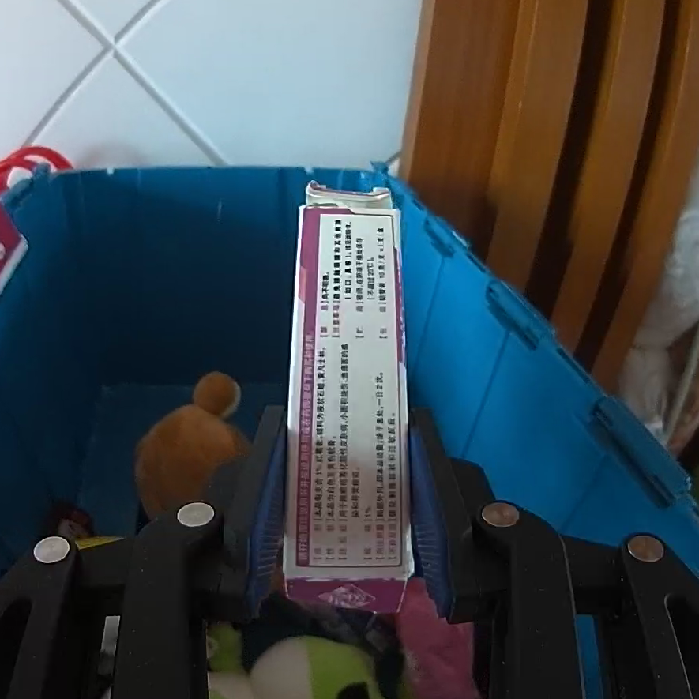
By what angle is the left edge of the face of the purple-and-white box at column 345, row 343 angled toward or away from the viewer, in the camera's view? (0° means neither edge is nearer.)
1° toward the viewer
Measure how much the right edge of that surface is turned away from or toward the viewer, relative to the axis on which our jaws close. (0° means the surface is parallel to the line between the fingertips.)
1° away from the viewer
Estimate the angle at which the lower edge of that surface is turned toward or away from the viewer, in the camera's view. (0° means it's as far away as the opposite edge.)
21° toward the viewer
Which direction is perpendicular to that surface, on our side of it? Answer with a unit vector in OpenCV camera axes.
(0.03, -0.35, -0.94)
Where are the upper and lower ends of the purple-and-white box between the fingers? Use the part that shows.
column 345, row 183 and column 350, row 604
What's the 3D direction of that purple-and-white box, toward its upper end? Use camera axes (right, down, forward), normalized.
(-0.01, -0.93, 0.37)
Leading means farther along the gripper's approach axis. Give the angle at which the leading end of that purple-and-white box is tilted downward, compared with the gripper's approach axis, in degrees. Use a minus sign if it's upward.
-47
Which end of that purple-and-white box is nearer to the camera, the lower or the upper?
the lower end
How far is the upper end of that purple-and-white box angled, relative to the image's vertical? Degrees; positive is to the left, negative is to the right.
1
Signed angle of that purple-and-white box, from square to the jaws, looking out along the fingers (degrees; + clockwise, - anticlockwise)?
-1
